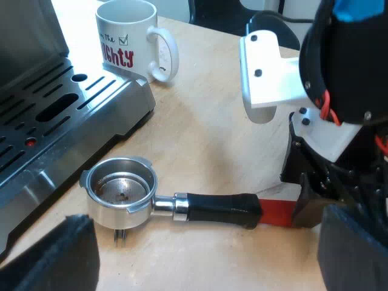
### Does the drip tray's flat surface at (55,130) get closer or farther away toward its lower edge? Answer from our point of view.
closer

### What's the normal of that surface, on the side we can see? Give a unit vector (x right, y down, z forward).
[0.02, -0.73, -0.68]

